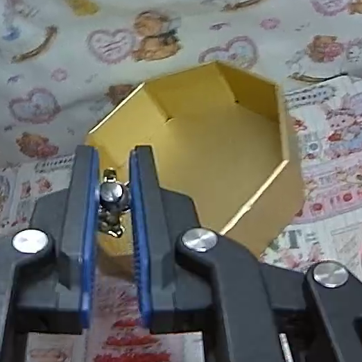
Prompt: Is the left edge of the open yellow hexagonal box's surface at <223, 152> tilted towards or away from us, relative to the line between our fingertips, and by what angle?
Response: 30° away from us

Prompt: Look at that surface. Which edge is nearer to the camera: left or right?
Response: The right edge

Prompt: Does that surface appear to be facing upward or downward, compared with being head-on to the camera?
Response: Upward

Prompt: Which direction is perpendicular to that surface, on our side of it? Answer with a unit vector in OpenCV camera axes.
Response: (-0.39, -0.51, -0.77)

